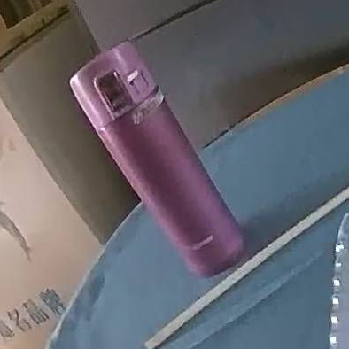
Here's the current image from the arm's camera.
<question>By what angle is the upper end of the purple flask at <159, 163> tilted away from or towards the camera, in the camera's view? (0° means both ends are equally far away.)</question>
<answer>towards by 23 deg</answer>
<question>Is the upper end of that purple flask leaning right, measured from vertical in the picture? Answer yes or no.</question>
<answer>no</answer>
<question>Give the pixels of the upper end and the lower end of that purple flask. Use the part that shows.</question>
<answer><95, 57> and <229, 267></answer>
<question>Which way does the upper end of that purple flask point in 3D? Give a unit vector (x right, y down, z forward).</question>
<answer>(-0.51, -0.76, -0.40)</answer>
